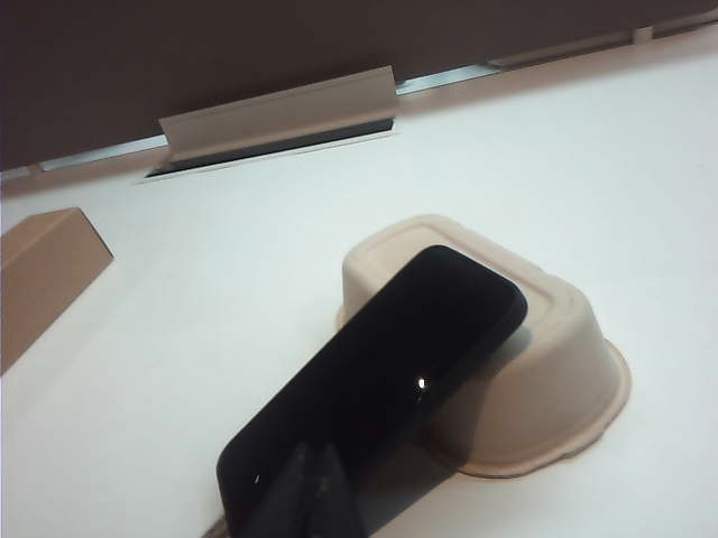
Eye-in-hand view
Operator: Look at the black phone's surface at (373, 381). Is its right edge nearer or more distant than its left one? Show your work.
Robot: Normal (right, down, forward): (-0.54, -0.63, -0.57)
Result: Nearer
